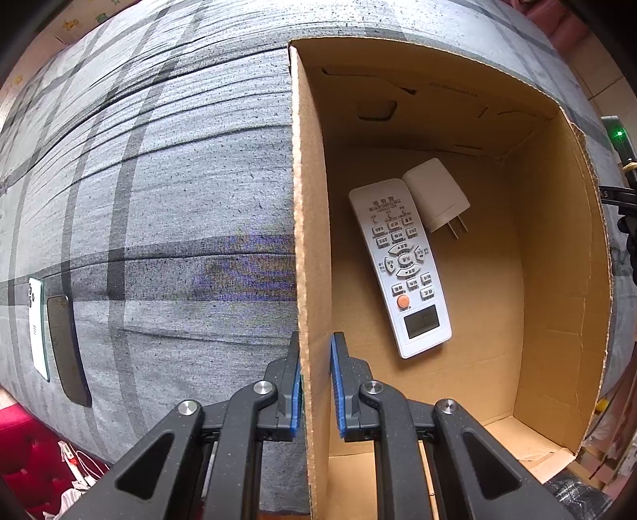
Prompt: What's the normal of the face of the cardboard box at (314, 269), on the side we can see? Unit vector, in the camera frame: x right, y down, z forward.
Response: [0.96, -0.07, -0.26]

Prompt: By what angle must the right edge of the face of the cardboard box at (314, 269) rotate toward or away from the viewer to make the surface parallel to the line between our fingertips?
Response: turn it 73° toward the viewer

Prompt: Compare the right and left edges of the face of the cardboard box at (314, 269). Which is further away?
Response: right

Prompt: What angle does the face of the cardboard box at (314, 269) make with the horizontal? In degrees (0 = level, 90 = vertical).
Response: 75°

